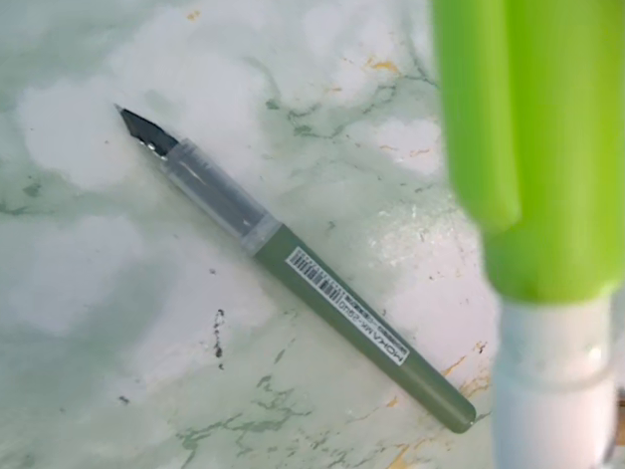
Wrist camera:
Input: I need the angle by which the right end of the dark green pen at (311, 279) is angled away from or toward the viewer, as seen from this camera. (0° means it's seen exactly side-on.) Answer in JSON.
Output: {"direction": "away", "degrees": 5}
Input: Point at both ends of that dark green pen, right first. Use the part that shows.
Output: (471, 425) and (122, 107)
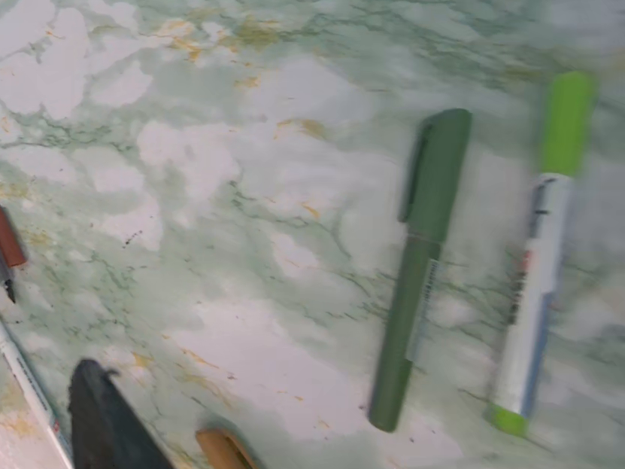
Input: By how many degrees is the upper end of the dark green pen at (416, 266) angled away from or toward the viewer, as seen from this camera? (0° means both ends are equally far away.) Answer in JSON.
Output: {"direction": "away", "degrees": 7}
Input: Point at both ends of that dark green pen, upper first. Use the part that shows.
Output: (448, 107) and (383, 430)
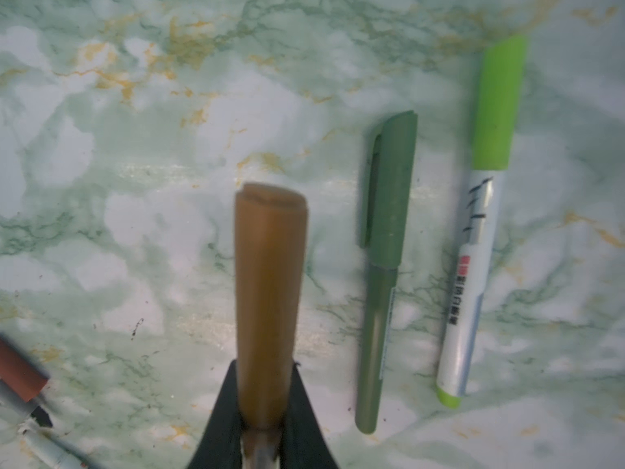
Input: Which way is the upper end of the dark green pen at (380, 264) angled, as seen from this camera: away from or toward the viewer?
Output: toward
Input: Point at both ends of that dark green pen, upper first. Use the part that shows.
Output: (394, 111) and (365, 433)
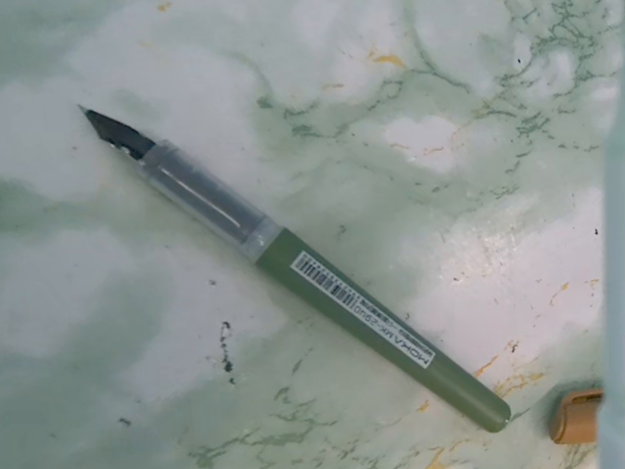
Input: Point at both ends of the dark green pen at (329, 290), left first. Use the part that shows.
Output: (87, 107) and (507, 425)
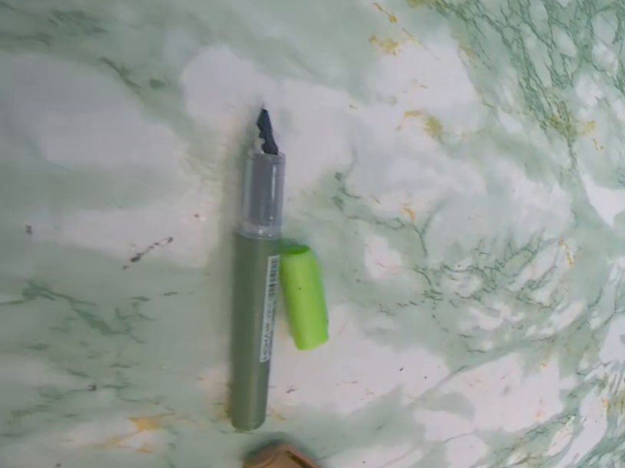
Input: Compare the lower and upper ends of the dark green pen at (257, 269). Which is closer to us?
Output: the upper end
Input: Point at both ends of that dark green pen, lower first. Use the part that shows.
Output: (246, 431) and (267, 109)
